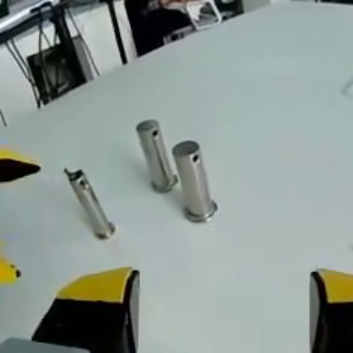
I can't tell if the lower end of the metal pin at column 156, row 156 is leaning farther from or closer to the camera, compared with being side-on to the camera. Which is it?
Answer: Farther.
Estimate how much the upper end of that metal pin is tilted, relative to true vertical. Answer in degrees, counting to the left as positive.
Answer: 0
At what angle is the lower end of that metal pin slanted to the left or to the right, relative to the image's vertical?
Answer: Right by 17 deg.
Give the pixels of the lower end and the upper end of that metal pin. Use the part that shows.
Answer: column 167, row 191 and column 145, row 120
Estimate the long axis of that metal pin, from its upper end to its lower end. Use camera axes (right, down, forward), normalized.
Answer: (0.22, 0.78, 0.59)
